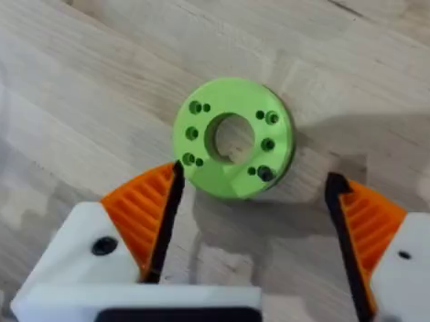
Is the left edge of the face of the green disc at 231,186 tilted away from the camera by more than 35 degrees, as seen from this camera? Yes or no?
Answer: no
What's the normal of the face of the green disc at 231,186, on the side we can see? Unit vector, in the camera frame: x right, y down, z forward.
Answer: x=-0.33, y=0.05, z=-0.94
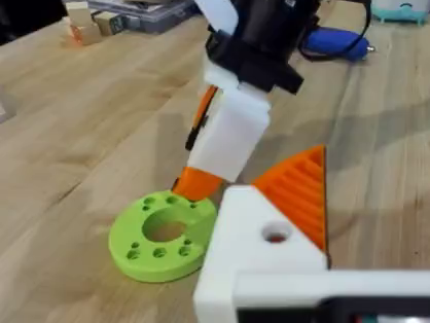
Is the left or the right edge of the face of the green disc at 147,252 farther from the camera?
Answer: left
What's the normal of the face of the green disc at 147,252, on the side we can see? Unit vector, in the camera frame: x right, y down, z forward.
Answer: x=-0.09, y=-0.75, z=-0.65
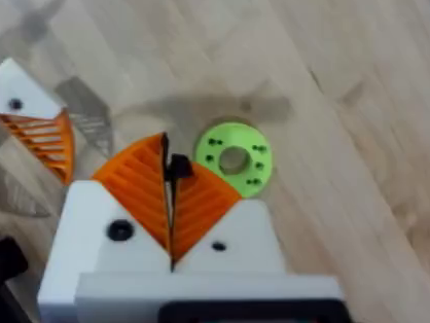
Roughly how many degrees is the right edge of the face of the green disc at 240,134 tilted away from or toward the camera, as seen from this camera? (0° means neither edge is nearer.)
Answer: away by 10 degrees
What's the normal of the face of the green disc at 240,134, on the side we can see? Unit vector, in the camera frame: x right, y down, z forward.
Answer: x=0.11, y=0.17, z=-0.98
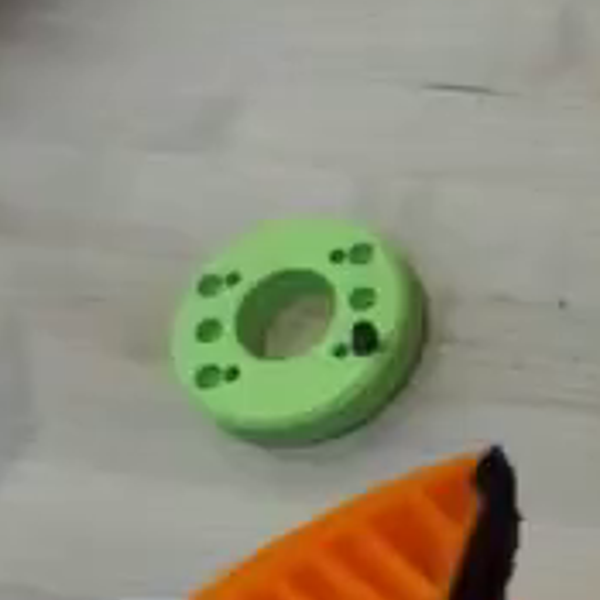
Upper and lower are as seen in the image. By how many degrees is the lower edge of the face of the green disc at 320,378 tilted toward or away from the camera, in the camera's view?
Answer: toward by 28 degrees
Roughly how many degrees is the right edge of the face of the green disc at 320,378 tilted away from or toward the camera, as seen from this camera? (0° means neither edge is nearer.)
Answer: toward by 27 degrees
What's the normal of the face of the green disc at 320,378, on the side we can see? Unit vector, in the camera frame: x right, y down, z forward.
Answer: x=-0.41, y=-0.48, z=-0.77
